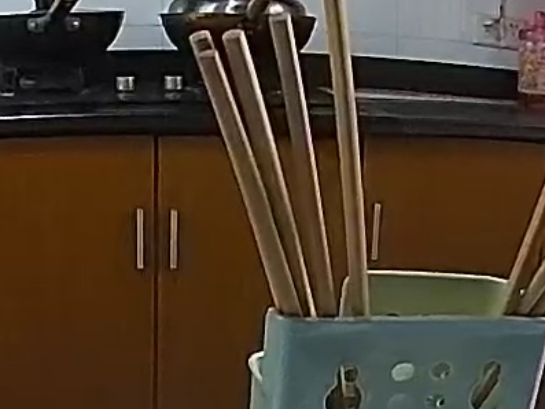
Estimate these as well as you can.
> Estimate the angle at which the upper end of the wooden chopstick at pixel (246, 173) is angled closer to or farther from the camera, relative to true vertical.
22 deg closer
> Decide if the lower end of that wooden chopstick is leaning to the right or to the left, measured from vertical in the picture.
right
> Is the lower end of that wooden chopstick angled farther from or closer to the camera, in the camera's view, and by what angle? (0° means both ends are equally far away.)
30 deg farther
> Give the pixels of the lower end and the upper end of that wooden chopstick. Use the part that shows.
(289, 317) and (199, 32)
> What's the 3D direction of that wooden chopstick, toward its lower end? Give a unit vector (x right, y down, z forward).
[0.24, 0.82, 0.52]
